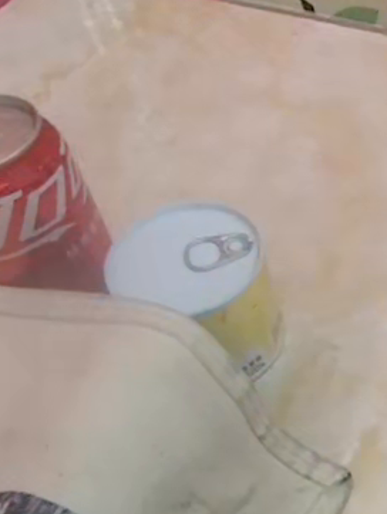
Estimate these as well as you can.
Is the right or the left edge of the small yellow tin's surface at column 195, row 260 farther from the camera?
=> the left edge
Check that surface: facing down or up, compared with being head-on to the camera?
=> up
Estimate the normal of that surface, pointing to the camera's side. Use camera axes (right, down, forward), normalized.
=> (-0.19, -0.71, -0.68)
